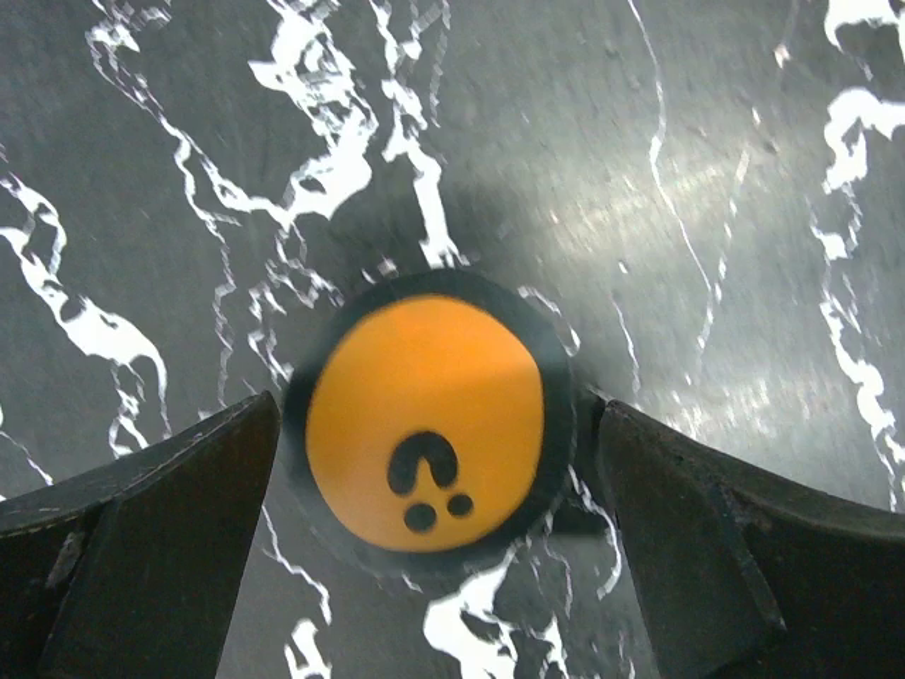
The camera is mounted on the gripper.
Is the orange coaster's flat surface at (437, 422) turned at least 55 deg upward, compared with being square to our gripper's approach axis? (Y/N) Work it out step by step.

Normal (right, down, forward): [-0.06, 0.15, -0.99]
Fingers: [0.00, -0.76, 0.65]
Result: N

